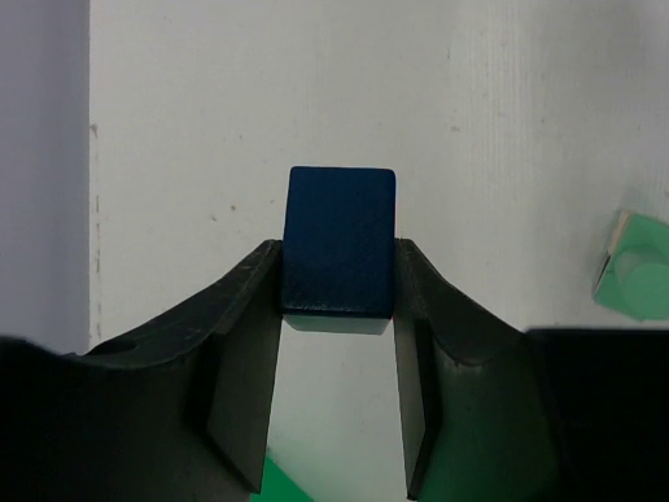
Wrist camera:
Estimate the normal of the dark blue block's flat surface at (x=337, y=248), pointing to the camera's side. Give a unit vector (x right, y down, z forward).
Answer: (-0.05, -0.26, -0.96)
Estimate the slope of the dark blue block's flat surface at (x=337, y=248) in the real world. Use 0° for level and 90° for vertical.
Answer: 32 deg.
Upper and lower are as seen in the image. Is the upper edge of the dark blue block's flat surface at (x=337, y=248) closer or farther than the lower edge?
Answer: Farther.
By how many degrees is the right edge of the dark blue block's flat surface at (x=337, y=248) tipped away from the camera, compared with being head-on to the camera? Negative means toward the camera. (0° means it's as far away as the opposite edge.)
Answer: -2
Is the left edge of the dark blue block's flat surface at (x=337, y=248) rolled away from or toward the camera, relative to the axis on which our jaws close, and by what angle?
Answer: 1 deg away from the camera.
